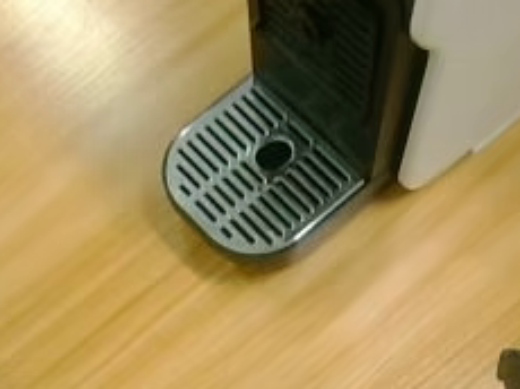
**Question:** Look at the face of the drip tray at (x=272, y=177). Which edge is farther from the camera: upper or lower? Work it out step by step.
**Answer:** Normal (right, down, forward): [-0.05, -0.54, -0.84]
Result: Upper.

